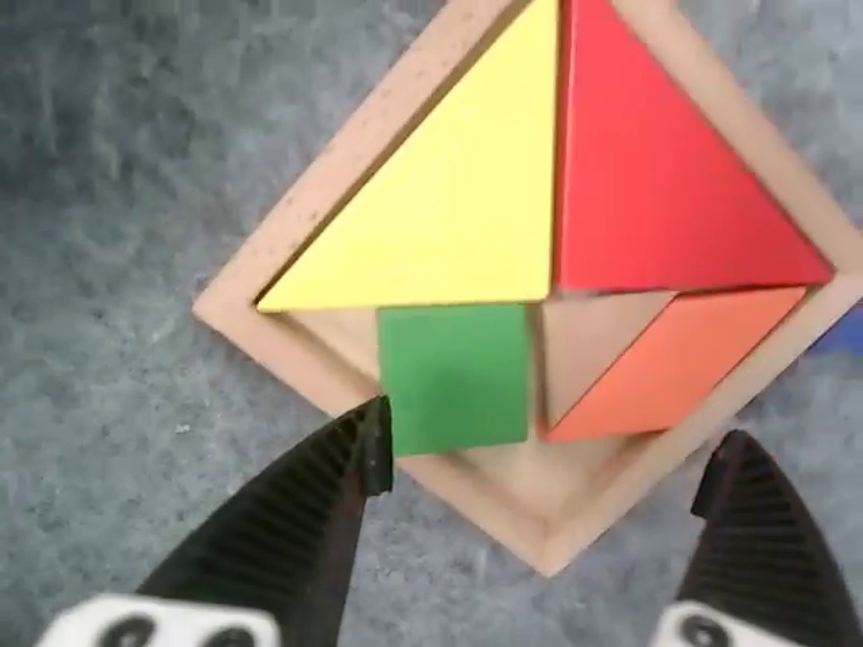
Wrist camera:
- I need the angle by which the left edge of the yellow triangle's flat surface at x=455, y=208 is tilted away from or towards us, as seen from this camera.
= towards us by 5 degrees
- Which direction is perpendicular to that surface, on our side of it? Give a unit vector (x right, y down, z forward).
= (0.05, 0.23, -0.97)
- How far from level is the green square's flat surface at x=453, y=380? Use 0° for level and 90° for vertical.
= 3 degrees
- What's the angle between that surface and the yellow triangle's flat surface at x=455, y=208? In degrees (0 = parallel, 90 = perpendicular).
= 3 degrees
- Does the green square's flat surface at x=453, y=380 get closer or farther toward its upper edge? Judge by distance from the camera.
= closer
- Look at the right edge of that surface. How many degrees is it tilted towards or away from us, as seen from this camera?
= away from us by 8 degrees
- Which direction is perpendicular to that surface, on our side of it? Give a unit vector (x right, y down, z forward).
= (0.09, 0.26, -0.96)
